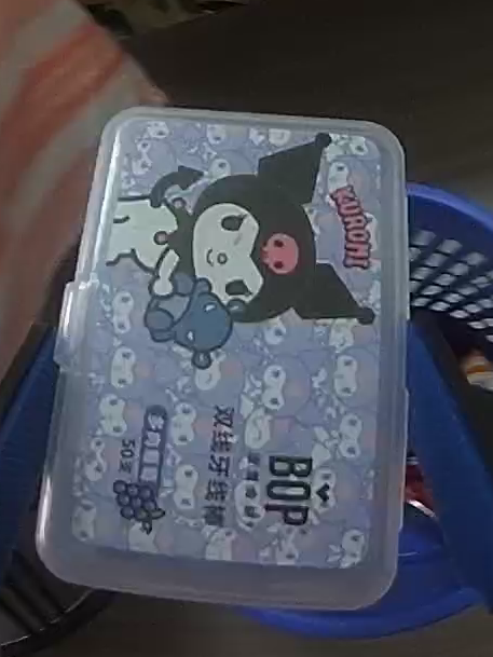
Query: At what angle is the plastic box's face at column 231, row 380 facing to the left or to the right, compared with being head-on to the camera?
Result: To the left by 3°.
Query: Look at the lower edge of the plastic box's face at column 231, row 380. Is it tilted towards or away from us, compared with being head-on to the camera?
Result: Towards us.
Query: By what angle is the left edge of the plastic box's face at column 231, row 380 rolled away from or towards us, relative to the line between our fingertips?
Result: Away from us by 3°.
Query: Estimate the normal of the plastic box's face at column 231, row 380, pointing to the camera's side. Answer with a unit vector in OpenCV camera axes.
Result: [-0.02, -0.26, -0.96]
